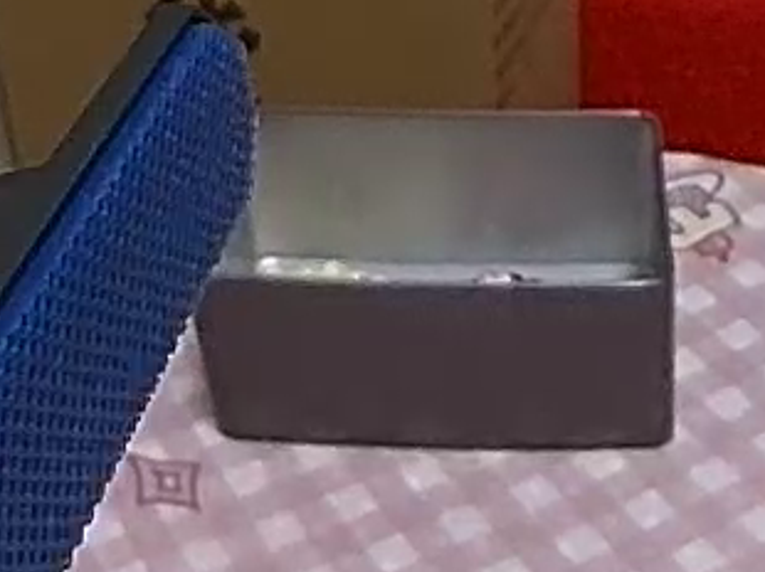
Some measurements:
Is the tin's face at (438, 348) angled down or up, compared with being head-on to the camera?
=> Down
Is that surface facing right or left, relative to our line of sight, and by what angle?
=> Left by 5°
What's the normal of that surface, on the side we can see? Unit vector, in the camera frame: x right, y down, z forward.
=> [-0.10, 0.62, -0.77]
